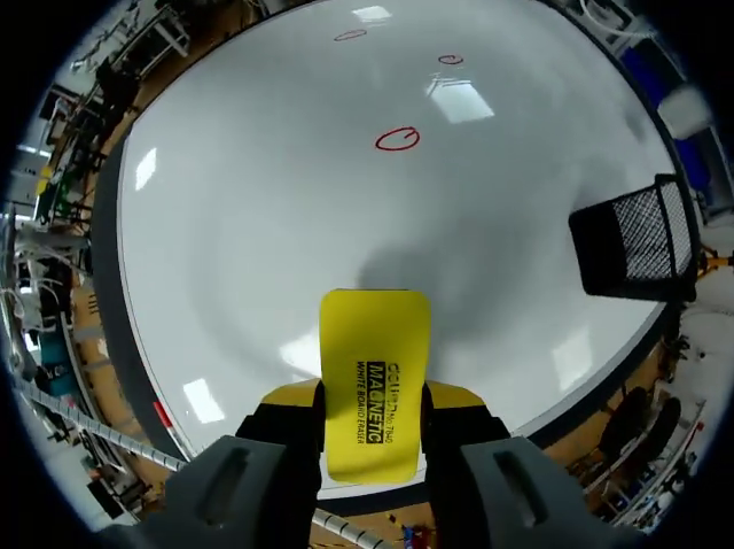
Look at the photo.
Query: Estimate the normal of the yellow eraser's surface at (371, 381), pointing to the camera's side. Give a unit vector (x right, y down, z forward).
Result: [-0.03, -0.13, -0.99]
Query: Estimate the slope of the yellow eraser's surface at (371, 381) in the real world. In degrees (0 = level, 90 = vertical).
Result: 8°
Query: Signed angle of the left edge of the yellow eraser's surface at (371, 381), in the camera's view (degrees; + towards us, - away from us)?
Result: -1
